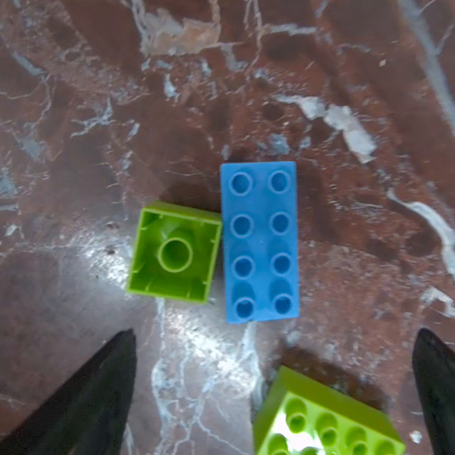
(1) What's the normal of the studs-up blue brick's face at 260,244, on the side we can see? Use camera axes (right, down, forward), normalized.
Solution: x=0.03, y=0.20, z=-0.98
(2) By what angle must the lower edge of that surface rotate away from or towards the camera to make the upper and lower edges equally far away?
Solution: turn it towards the camera by 14°
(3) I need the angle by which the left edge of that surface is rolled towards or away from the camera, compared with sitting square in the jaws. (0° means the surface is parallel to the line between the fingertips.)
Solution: towards by 9°
